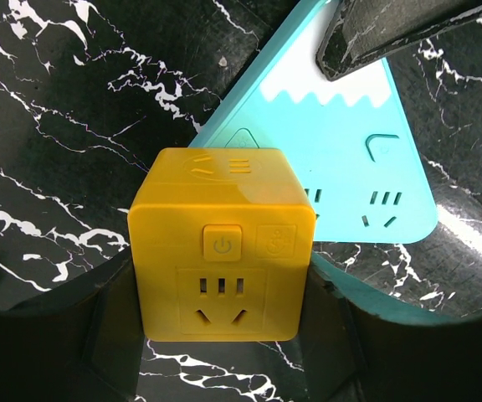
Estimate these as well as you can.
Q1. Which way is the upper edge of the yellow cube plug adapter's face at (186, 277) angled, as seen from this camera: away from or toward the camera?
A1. Toward

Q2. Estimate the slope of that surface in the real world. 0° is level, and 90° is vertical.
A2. 4 deg

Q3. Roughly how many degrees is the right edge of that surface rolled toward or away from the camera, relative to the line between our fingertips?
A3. Away by 2 deg

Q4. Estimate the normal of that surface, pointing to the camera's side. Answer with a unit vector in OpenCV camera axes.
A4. x=0.07, y=0.40, z=-0.91

